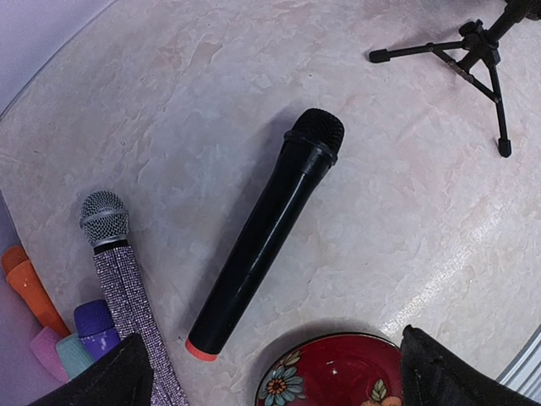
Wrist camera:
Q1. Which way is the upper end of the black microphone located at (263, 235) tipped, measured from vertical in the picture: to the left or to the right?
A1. To the right.

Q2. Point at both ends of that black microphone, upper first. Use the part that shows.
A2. (329, 113) and (196, 357)

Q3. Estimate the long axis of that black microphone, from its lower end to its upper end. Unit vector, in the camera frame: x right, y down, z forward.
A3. x=0.48, y=-0.88, z=-0.01

